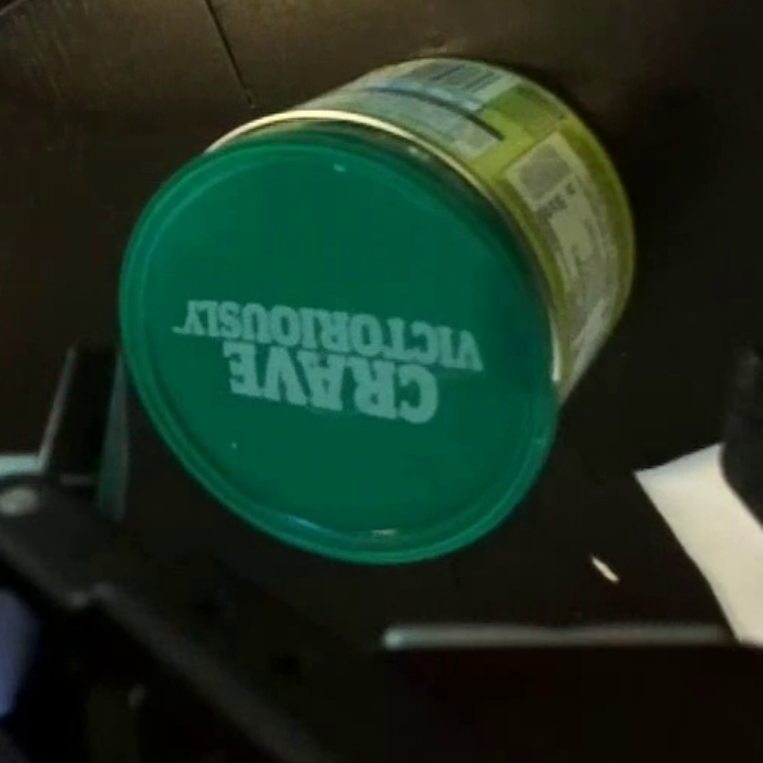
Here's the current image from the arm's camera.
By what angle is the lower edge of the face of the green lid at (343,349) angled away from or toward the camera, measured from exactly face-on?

25° away from the camera

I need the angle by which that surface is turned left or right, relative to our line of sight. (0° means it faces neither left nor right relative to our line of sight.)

27° left

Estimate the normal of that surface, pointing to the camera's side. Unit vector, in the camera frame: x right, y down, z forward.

x=-0.39, y=0.41, z=-0.82

